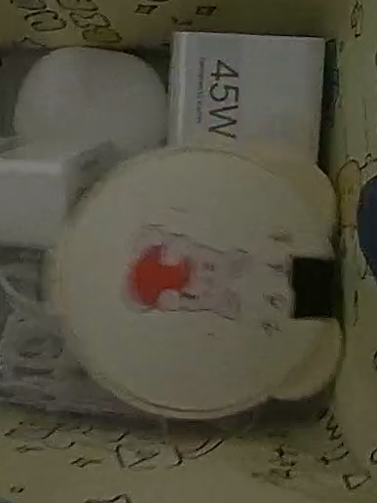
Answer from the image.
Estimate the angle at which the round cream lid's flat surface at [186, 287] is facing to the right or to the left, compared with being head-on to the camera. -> right by 13°
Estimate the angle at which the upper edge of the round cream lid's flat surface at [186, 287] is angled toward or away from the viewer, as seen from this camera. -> away by 1°
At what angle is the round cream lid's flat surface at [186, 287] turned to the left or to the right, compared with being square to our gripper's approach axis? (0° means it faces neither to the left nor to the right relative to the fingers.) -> right by 11°
